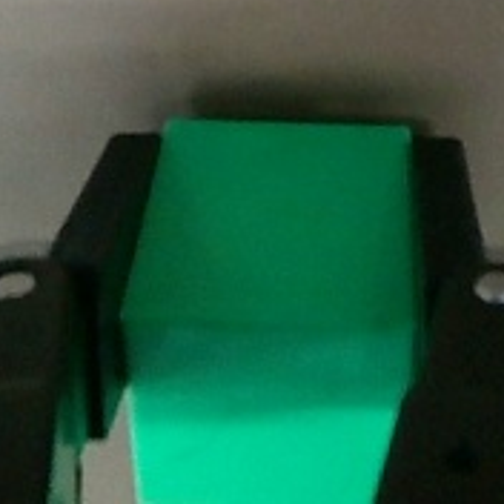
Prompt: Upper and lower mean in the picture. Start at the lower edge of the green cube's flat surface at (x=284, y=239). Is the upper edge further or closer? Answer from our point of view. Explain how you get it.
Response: Normal (right, down, forward): [0.00, -0.60, -0.80]
Result: further

